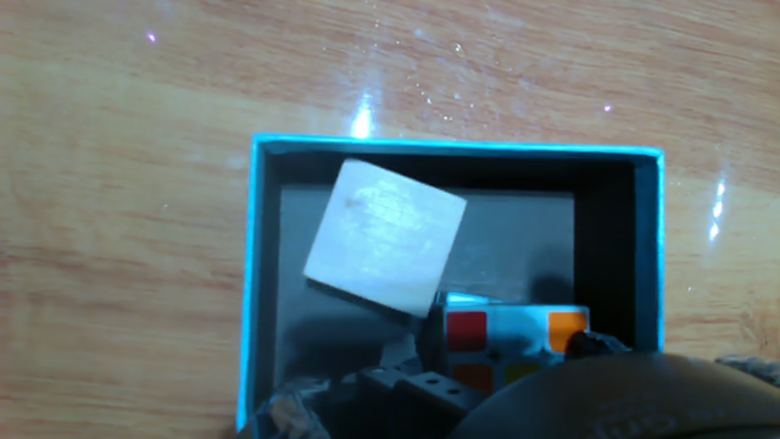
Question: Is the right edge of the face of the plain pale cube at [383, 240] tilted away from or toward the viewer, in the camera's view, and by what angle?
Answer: away by 4 deg

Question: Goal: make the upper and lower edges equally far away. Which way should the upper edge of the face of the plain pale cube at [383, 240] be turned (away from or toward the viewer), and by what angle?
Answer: turn it toward the viewer by 3 deg

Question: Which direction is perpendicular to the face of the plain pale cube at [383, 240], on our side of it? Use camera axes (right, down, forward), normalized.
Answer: (0.08, -0.09, -0.99)

